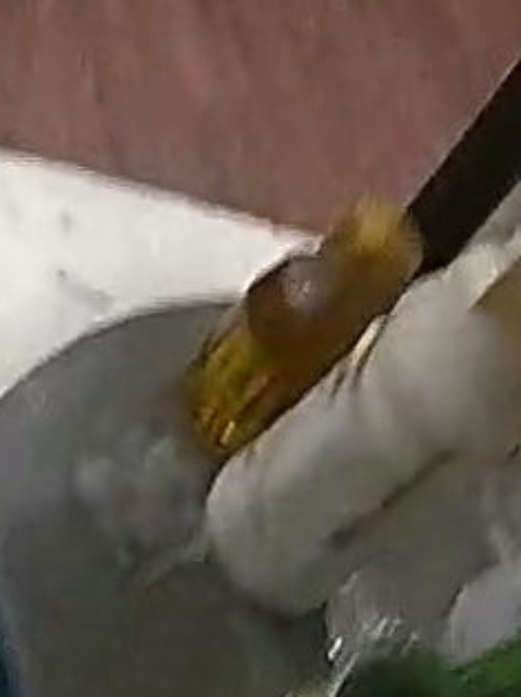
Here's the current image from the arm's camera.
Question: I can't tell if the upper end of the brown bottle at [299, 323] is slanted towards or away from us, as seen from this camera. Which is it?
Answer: towards us

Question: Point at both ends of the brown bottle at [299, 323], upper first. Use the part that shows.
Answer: [405, 214] and [190, 430]

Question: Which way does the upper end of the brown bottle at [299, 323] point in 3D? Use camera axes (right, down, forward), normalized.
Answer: (0.63, -0.59, -0.50)

